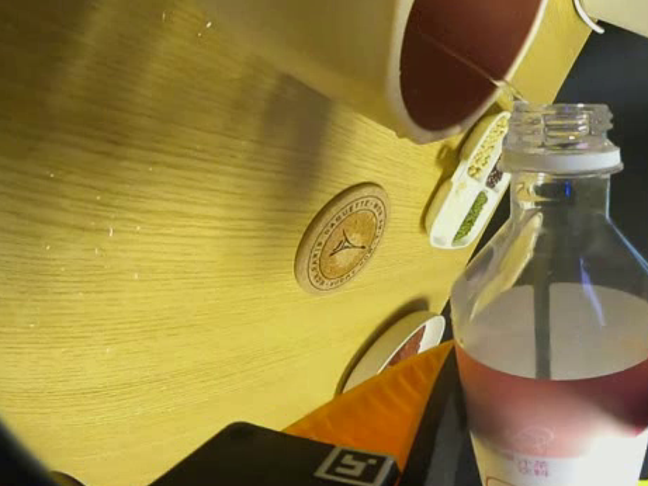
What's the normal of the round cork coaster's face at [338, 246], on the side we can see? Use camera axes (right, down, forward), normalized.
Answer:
x=0.70, y=0.47, z=-0.54
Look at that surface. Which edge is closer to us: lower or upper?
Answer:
upper
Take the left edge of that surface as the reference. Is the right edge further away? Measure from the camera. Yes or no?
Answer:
yes
